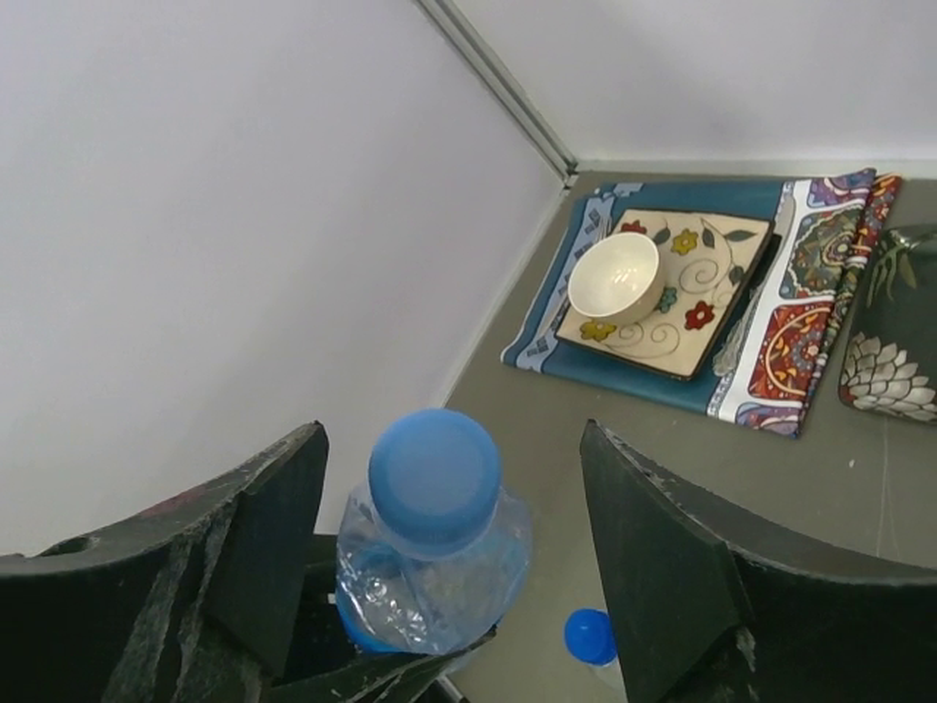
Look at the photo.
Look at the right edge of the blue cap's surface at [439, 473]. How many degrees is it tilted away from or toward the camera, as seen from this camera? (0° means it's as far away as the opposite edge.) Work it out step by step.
Normal (right, down, forward): (0.04, -0.44, -0.89)
Result: 0°
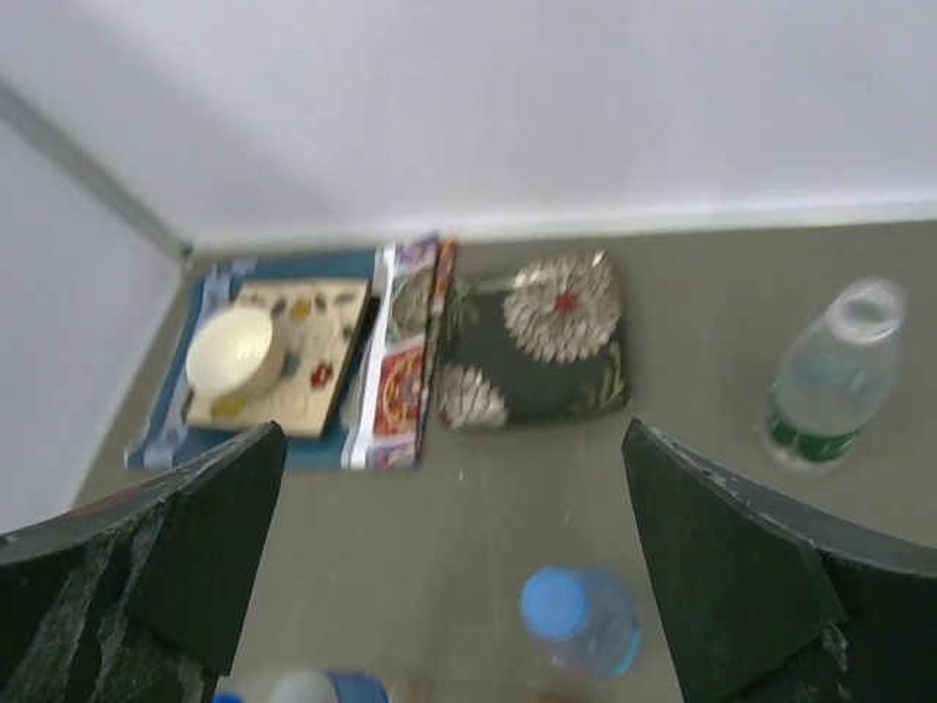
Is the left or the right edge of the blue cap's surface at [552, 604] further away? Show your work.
Normal (right, down, forward): (-0.35, -0.47, -0.81)
Result: left
